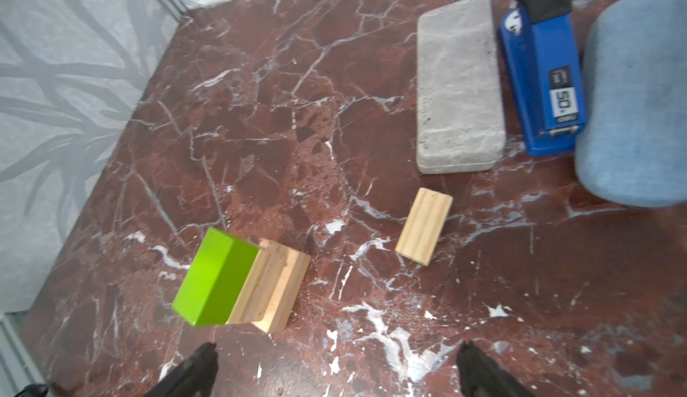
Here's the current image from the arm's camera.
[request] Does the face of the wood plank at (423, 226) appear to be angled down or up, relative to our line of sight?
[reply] up
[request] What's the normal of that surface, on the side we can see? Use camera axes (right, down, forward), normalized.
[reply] [-0.34, -0.36, -0.87]
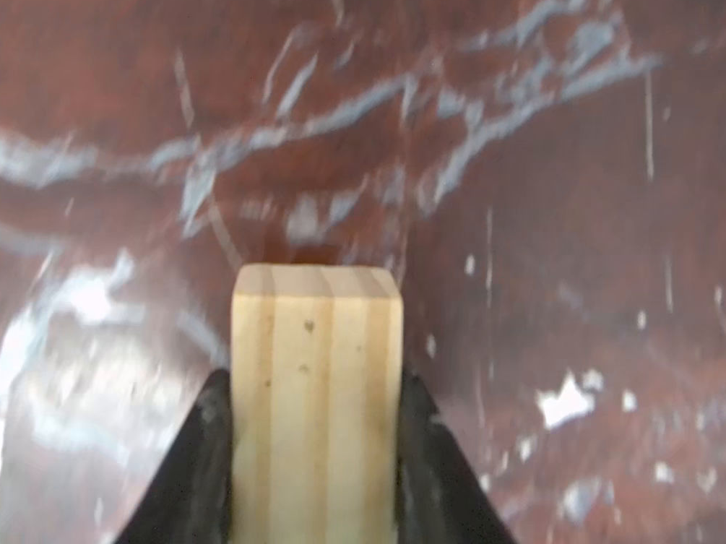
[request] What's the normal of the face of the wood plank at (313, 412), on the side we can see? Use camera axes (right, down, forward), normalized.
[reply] [0.14, 0.28, -0.95]
